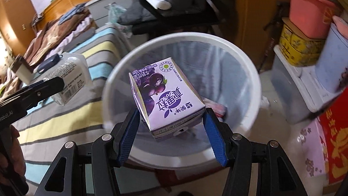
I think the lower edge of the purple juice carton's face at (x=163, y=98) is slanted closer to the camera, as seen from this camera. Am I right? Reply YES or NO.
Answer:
YES
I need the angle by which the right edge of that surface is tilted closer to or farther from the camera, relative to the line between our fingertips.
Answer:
Closer to the camera by 5 deg
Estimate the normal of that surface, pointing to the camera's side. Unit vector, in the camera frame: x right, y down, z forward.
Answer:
x=-0.06, y=-0.51, z=-0.86
